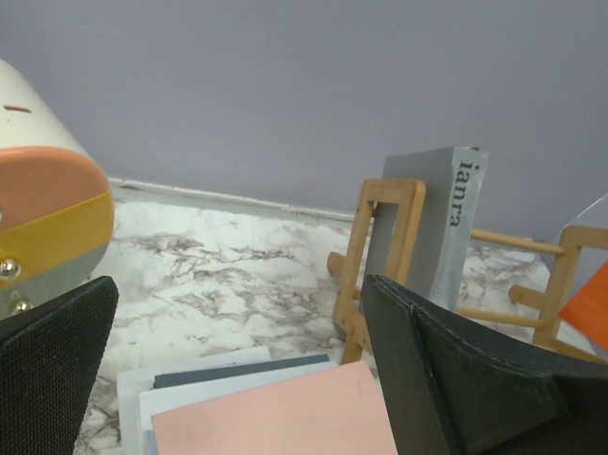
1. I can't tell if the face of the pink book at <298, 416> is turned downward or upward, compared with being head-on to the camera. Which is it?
up
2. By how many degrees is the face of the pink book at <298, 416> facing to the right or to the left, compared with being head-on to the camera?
right by 19°
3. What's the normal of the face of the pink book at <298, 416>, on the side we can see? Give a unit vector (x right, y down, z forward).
[0.32, -0.64, -0.70]
